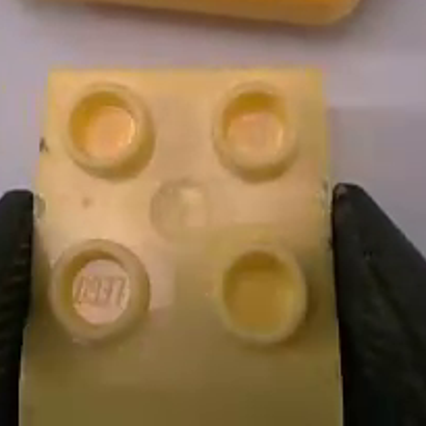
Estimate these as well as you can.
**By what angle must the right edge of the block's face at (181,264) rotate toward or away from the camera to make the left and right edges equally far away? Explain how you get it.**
Normal (right, down, forward): (-0.04, -0.08, -1.00)
Result: Turn it away from the camera by 4°.

